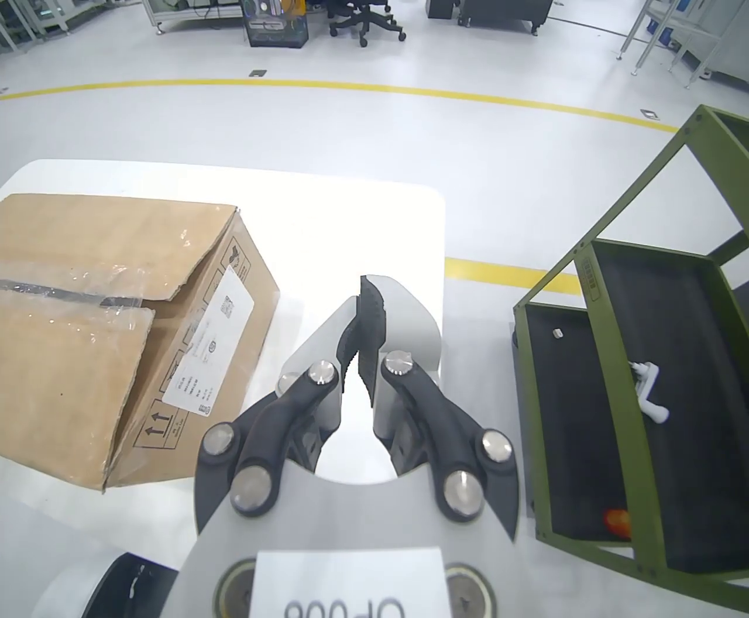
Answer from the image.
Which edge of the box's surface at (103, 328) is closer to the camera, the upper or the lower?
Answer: the lower edge
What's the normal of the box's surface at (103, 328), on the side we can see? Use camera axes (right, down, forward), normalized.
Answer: [0.00, -0.45, -0.89]
